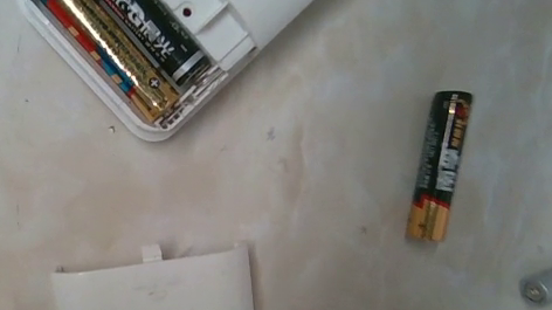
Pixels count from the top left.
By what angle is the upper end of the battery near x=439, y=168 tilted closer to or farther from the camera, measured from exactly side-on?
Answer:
Farther by 5 degrees.
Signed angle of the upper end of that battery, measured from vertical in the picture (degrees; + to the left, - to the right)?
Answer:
-10
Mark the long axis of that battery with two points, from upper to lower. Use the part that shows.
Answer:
x=452, y=91 and x=426, y=240
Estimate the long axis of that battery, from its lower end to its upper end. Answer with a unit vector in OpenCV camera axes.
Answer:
(0.11, -0.99, 0.08)
